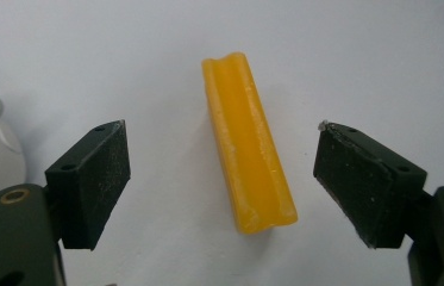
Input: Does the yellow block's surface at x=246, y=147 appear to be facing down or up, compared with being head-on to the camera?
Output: Up.
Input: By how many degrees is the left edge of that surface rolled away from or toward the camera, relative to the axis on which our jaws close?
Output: 5 degrees away.
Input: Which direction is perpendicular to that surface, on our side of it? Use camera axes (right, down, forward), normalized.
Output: (-0.03, -0.33, -0.94)
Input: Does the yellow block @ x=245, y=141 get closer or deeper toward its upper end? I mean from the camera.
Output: Deeper.
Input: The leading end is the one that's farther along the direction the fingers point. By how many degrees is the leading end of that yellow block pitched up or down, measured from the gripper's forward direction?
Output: 52 degrees up.
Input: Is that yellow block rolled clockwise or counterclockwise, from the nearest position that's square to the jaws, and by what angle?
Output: 13 degrees counterclockwise.
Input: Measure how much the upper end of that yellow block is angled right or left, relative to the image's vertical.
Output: 14 degrees left.
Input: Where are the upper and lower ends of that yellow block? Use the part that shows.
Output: x=223, y=54 and x=268, y=229
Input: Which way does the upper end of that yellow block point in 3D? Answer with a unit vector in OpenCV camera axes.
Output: (-0.20, -0.92, 0.32)
